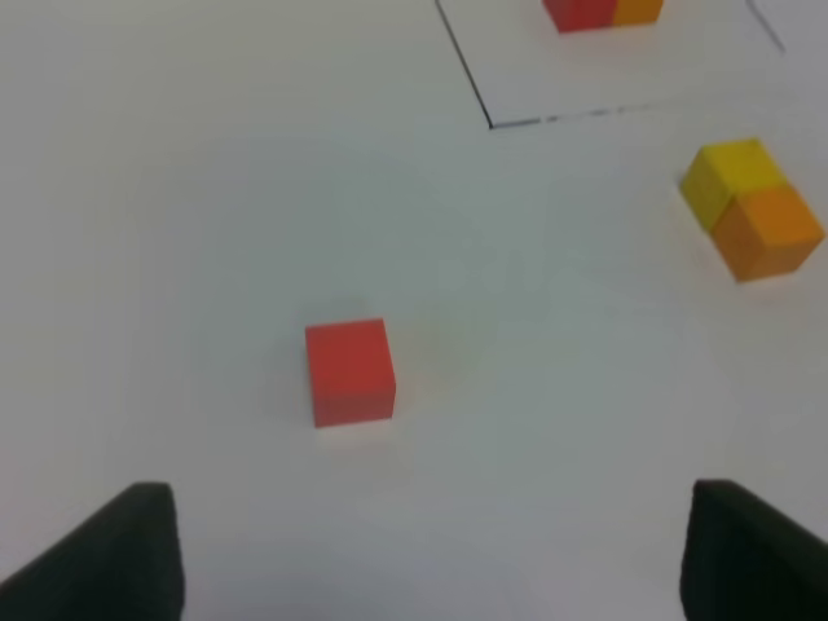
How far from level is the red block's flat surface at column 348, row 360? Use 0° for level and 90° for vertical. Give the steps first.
Normal (right, down, forward): [0.09, -0.50, -0.86]
Up: [0.07, -0.54, -0.84]
Result: 3°.
